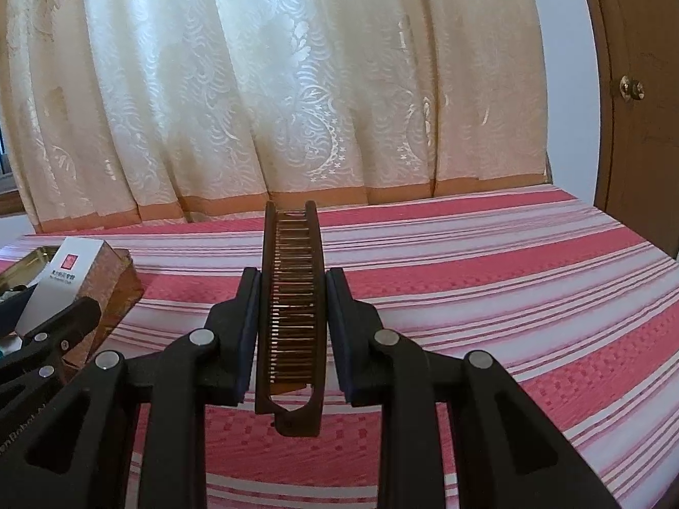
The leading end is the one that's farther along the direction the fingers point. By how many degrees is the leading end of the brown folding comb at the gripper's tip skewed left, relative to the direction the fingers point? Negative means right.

-2

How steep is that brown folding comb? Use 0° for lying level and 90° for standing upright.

26 deg

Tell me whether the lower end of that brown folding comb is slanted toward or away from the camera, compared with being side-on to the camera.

Toward the camera

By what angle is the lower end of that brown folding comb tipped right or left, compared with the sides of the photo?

Left by 2 deg

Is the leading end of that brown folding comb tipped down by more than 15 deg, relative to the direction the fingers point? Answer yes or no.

No

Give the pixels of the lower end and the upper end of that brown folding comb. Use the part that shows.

<286, 436> and <292, 201>

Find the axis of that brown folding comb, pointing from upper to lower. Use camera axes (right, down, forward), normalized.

x=0.08, y=0.82, z=-0.56

